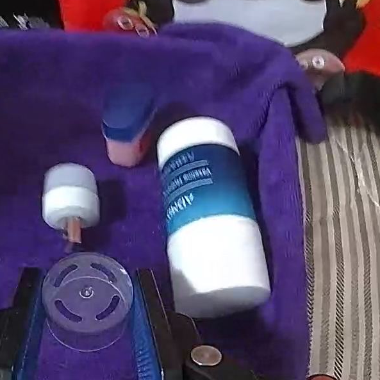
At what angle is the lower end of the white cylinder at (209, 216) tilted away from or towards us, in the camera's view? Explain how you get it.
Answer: Ends: lower (225, 314); upper (187, 119)
Axis, upper to lower (right, down, forward): x=0.16, y=0.83, z=-0.54
Result: 31 deg towards
